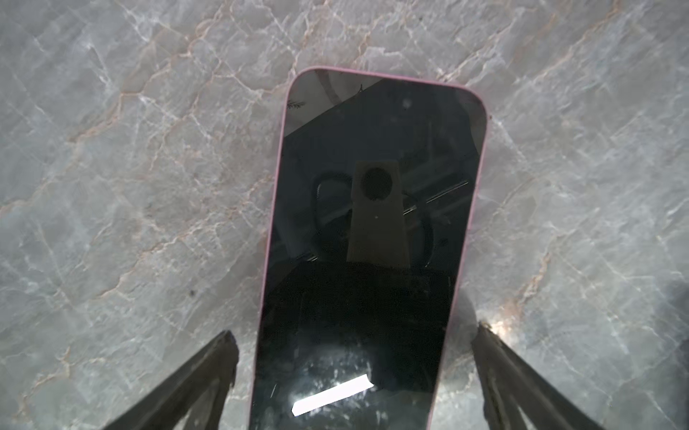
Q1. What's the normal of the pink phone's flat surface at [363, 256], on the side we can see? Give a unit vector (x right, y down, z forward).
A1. (-0.11, 0.11, -0.99)

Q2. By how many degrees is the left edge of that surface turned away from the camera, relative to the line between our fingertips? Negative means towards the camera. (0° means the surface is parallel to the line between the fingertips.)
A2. 5

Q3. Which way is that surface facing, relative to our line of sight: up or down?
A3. down

